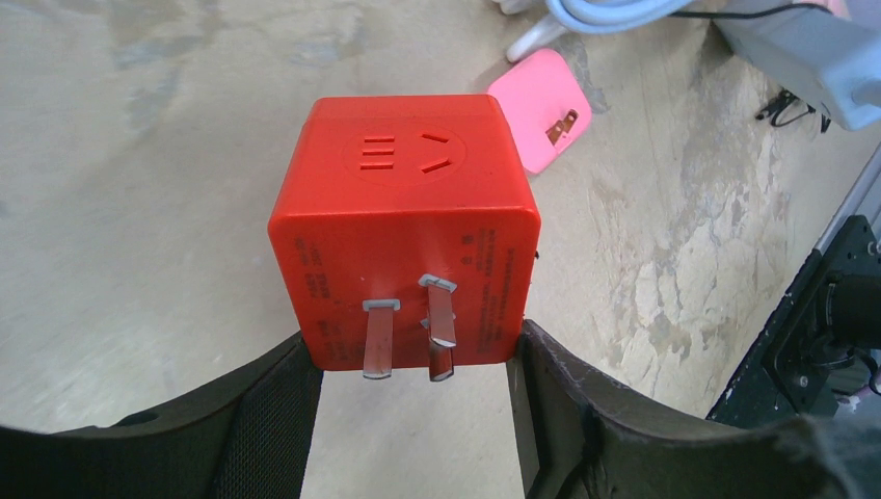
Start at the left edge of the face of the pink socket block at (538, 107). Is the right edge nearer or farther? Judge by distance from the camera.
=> farther
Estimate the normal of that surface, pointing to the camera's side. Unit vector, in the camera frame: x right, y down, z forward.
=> (0.40, -0.01, -0.92)
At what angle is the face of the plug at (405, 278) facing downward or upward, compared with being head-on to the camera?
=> down by 43°
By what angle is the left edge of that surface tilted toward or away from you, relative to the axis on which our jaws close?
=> toward by 5°
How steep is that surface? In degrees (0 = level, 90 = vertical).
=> 44°
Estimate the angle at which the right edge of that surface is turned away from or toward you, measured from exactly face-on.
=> away by 1°
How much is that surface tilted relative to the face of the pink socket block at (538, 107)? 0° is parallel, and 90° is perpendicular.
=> 43°
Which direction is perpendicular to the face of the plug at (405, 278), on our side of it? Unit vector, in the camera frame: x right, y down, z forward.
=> (0.08, 0.63, -0.77)
